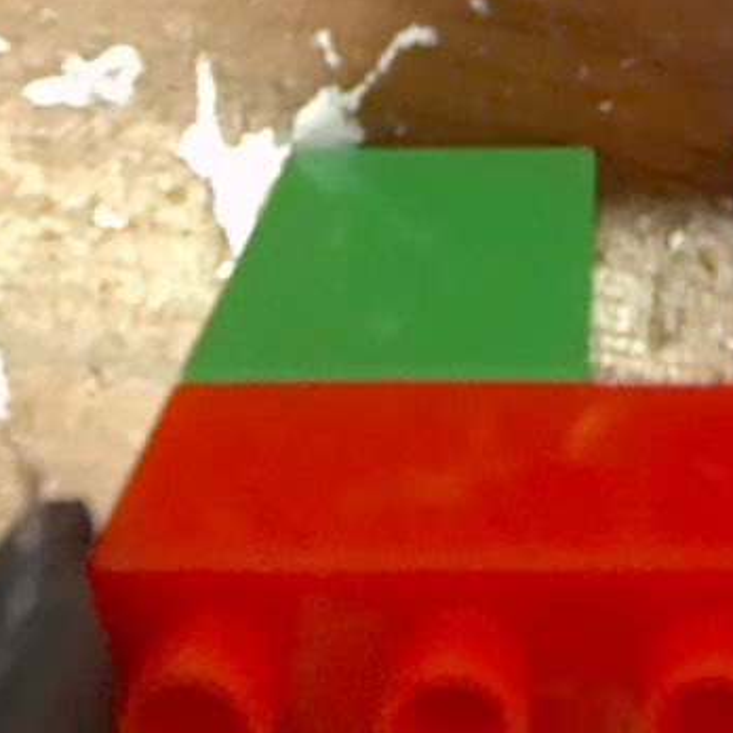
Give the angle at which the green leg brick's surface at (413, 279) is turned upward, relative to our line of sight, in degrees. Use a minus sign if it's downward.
59
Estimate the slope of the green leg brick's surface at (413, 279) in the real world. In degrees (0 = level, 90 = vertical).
86°
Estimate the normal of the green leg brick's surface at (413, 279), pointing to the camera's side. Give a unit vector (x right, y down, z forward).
(-0.03, -0.83, -0.56)
